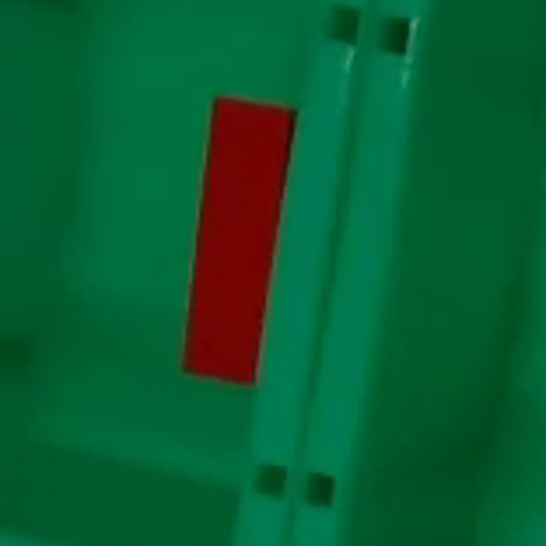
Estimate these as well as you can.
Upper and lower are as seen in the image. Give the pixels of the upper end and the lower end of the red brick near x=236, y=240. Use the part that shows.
x=255, y=99 and x=218, y=378
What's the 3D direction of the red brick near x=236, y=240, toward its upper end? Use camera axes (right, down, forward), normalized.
x=0.15, y=-0.99, z=-0.04
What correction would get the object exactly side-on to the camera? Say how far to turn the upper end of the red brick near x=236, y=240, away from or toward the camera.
Turn it away from the camera by 1°.
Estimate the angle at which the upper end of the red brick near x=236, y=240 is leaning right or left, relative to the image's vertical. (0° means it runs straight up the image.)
Right by 7°.
